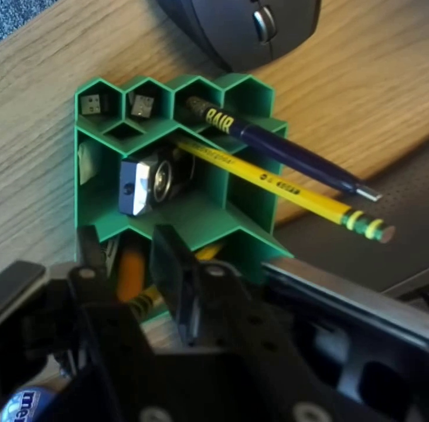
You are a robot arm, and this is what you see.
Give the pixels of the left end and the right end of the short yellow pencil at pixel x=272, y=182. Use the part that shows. x=174, y=137 and x=391, y=237
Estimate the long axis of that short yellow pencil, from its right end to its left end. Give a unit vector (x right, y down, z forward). (-0.63, -0.42, 0.65)
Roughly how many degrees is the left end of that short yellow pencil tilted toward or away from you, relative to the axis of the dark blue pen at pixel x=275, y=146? 3° away from me
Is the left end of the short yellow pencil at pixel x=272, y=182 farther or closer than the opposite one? farther
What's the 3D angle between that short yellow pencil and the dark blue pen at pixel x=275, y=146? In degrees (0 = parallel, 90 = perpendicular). 6°
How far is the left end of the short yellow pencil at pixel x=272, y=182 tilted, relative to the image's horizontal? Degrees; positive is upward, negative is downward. 25
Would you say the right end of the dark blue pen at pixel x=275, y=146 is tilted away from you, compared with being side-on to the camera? no
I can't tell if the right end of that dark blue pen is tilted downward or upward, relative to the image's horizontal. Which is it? downward
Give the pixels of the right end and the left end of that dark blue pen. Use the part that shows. x=378, y=199 and x=186, y=101
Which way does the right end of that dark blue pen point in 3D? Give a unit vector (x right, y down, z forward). (0.61, 0.51, -0.61)
